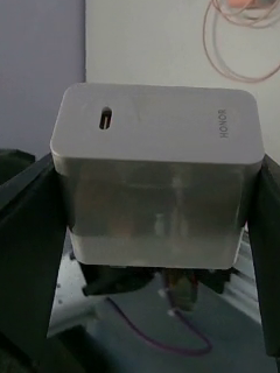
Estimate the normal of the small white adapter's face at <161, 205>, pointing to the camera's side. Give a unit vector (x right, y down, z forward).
(-0.07, 0.80, -0.60)

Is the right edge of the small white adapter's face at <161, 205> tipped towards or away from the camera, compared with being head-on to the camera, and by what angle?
towards by 4 deg

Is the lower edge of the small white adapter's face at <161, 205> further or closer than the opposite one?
further

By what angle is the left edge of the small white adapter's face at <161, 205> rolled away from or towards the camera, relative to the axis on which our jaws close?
away by 1 deg

